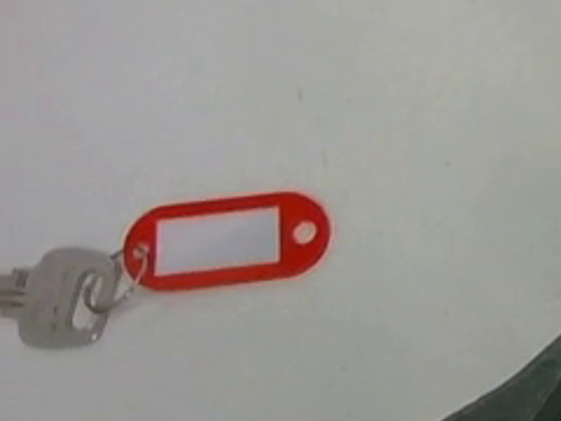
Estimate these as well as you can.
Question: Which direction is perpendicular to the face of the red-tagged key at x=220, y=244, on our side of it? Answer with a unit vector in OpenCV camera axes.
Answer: [-0.41, -0.32, -0.85]

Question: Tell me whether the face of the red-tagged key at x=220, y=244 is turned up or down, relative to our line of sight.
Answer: Up.

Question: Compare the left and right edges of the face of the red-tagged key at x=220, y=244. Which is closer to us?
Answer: Right.

